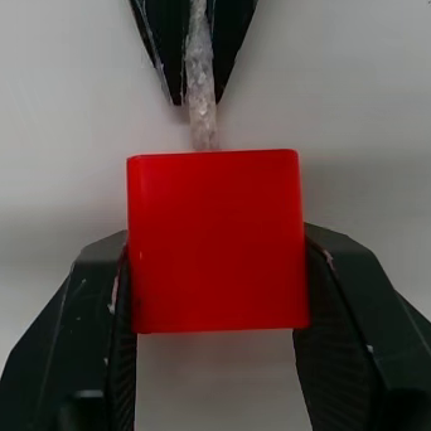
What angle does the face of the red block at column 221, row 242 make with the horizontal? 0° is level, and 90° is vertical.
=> 1°
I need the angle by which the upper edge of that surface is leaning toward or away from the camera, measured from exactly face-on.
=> 1° away
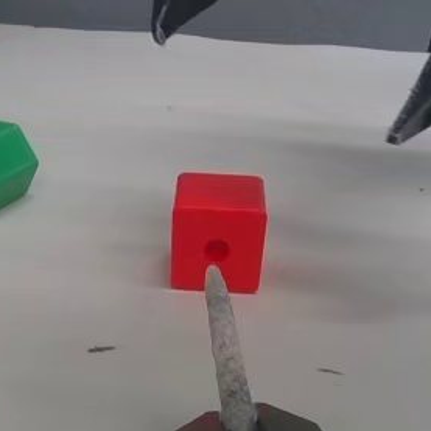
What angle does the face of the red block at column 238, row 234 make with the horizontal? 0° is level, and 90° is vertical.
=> 89°
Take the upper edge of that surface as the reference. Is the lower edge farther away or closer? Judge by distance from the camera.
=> farther away
